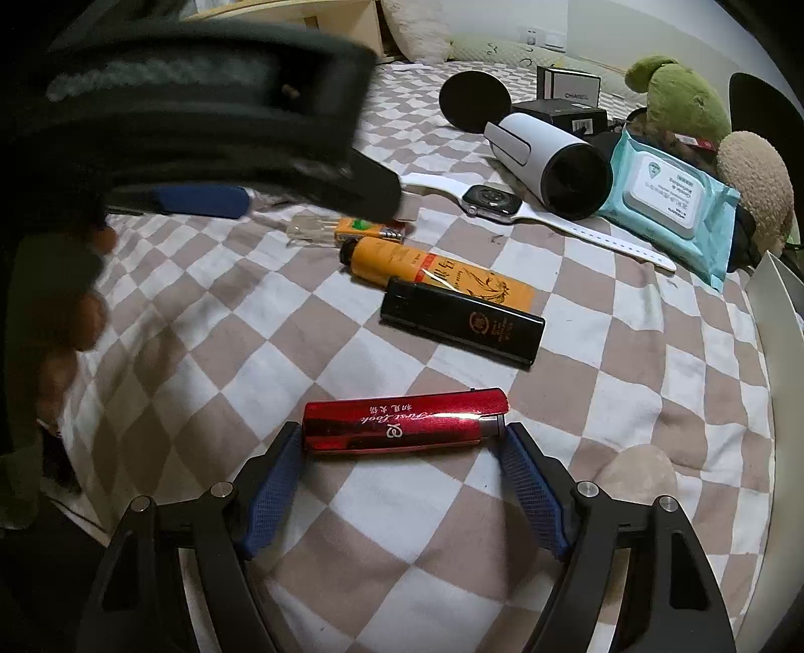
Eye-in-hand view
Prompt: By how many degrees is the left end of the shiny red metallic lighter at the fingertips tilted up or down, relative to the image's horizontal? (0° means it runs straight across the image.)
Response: down by 5 deg

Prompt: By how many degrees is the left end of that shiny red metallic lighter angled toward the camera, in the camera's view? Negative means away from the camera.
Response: 1

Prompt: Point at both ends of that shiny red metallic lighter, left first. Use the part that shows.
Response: (302, 431) and (509, 412)

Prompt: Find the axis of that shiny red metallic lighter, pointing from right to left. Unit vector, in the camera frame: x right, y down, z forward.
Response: x=-1.00, y=0.08, z=-0.03

